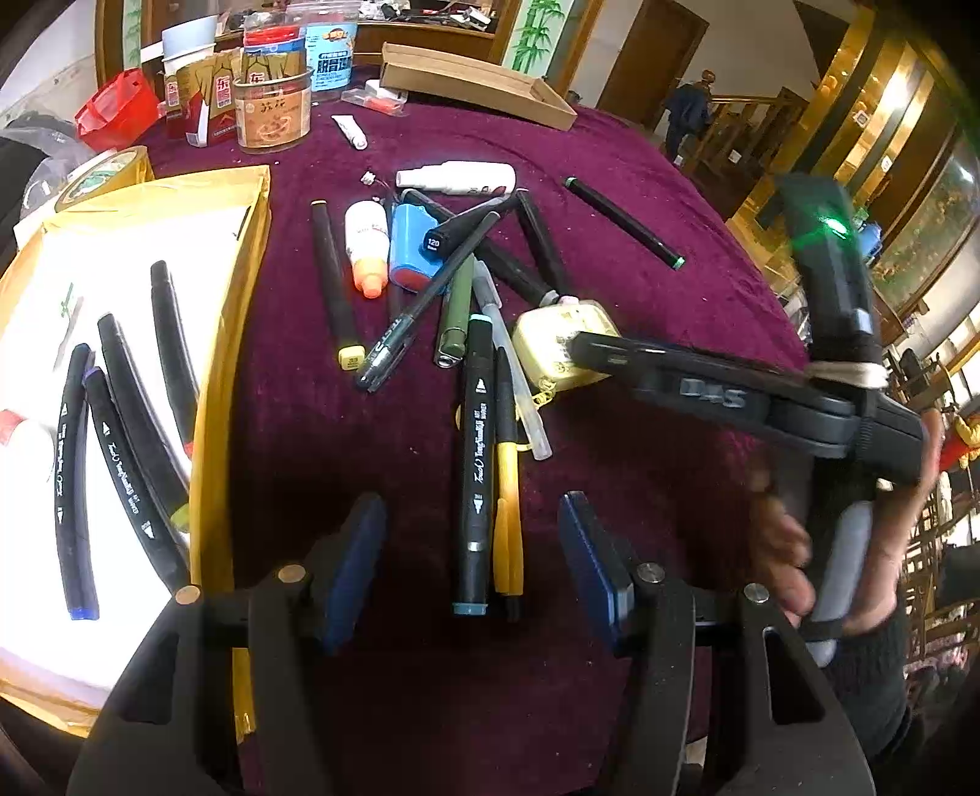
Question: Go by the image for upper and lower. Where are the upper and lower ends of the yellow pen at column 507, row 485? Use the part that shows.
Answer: column 504, row 348 and column 508, row 620

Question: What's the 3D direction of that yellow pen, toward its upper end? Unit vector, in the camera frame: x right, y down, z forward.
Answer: [-0.01, -0.90, 0.43]

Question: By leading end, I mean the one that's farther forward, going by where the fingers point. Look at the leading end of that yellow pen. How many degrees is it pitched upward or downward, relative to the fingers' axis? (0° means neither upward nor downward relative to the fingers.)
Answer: up by 50 deg

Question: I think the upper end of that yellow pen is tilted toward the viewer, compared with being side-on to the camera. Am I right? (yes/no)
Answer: no

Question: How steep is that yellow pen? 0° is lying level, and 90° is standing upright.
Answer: 5 deg

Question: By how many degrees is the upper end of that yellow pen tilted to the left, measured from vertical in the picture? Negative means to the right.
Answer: 1

